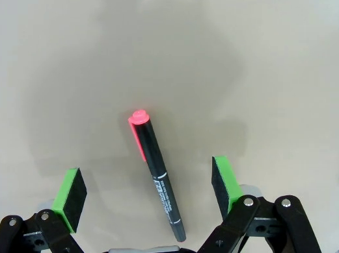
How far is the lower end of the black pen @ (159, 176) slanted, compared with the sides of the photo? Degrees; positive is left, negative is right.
-20

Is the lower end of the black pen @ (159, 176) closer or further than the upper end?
further

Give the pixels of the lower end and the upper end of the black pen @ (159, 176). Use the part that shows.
(183, 241) and (136, 110)

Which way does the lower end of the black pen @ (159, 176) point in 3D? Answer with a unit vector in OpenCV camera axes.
[0.25, 0.85, 0.47]

